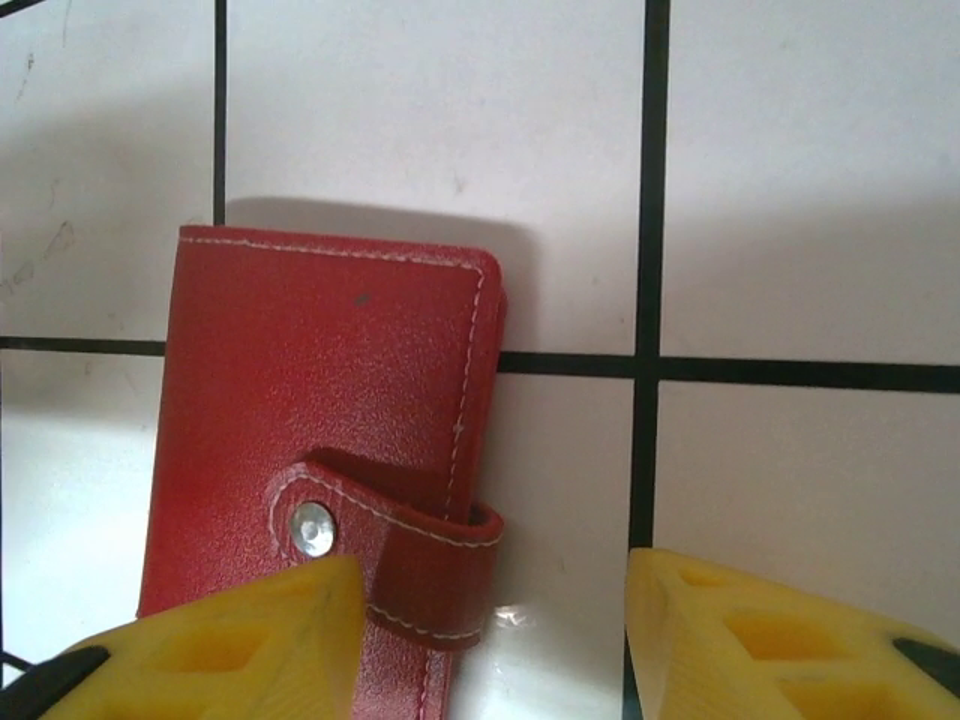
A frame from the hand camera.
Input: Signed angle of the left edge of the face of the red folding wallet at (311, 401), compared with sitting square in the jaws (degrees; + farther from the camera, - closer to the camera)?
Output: 22
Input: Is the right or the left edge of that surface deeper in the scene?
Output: left
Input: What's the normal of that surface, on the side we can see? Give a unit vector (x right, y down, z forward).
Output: x=-0.39, y=-0.04, z=-0.92
